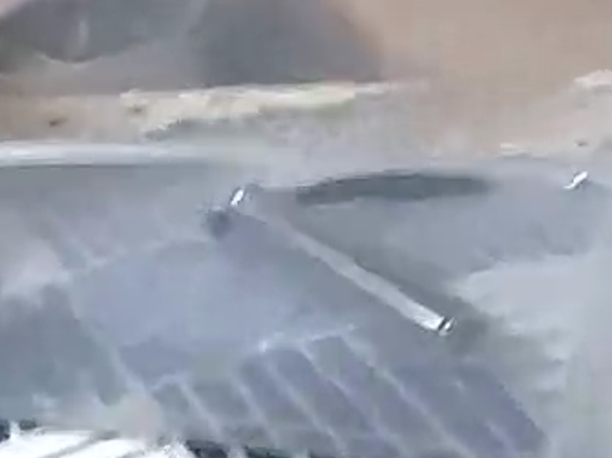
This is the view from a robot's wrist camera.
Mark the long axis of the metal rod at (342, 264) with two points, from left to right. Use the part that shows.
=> (232, 194) and (451, 336)
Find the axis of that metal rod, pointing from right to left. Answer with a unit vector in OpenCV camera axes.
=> (-0.84, -0.55, 0.00)
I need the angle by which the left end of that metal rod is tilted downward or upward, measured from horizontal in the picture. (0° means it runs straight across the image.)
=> up by 33 degrees
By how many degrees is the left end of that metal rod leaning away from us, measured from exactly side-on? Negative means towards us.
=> -3
